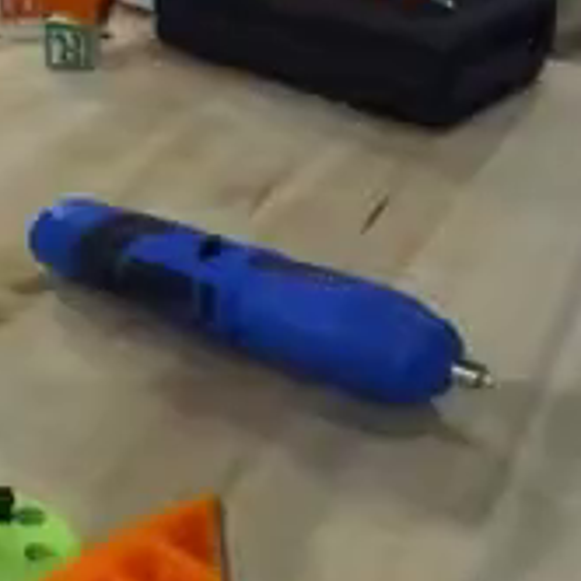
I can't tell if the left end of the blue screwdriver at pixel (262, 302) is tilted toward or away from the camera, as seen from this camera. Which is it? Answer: away
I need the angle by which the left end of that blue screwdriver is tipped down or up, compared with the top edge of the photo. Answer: up by 19°
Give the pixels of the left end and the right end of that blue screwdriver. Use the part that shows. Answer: (33, 221) and (488, 382)
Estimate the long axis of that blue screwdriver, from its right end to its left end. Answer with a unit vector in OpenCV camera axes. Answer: x=-0.85, y=-0.29, z=0.43
